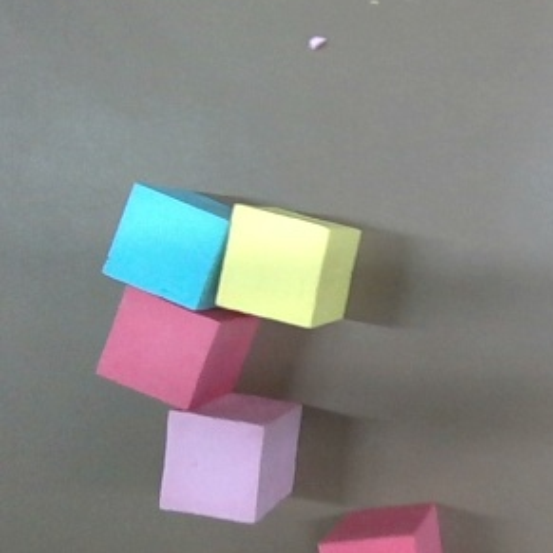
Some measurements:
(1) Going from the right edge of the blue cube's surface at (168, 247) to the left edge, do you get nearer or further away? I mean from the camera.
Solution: further away
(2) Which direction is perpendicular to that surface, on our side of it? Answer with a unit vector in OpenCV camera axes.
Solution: (-0.40, 0.08, -0.91)
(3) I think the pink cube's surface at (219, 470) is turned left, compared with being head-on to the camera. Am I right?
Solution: yes
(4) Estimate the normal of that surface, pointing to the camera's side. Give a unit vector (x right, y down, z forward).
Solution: (-0.40, 0.03, -0.92)
